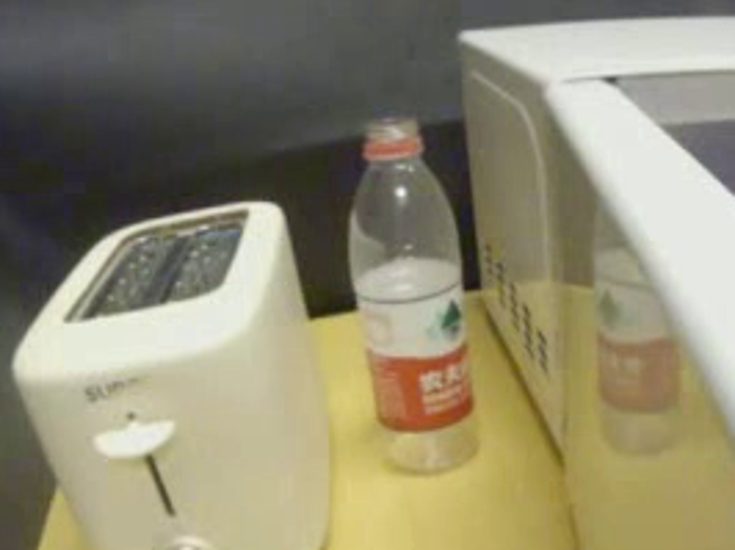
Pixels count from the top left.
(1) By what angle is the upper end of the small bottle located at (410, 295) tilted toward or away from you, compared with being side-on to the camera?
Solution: Toward by 10 deg
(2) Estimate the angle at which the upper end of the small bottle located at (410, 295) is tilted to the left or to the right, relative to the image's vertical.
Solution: Left by 6 deg
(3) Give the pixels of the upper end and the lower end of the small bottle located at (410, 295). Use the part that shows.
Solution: (393, 118) and (433, 472)
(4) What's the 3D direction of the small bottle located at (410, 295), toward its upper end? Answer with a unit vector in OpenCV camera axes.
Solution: [-0.11, -0.98, -0.13]
